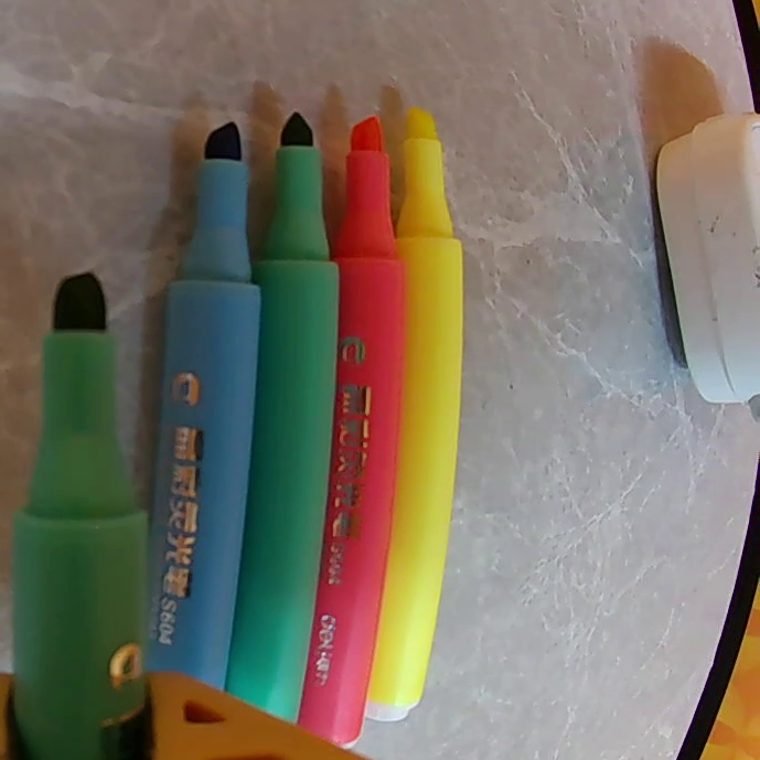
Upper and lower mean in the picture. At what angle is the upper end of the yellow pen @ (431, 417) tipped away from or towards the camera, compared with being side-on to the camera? 4 deg towards.
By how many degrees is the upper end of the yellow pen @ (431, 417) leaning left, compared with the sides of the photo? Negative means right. -3
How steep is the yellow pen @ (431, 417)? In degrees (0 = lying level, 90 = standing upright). 3 deg.
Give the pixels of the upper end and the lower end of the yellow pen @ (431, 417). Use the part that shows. (423, 108) and (390, 721)
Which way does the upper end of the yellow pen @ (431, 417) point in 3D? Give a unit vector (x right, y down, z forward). (0.03, -1.00, -0.02)
